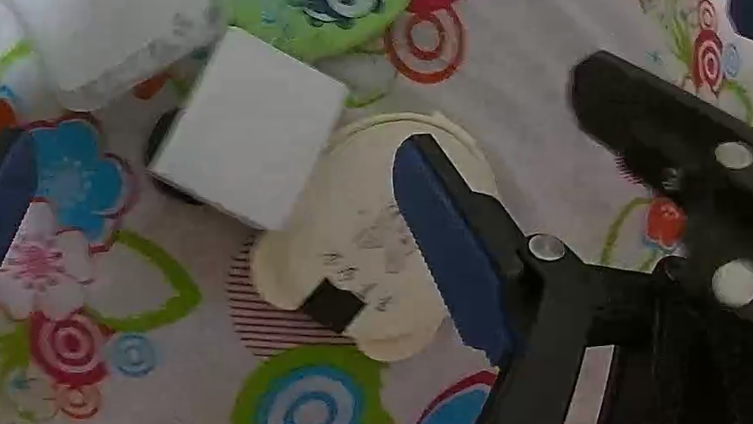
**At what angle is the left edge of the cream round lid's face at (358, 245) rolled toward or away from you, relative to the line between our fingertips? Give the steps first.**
Normal (right, down, forward): [0.32, 0.13, -0.94]
Line between the fingertips: [0.95, -0.06, 0.31]
Result: 0°

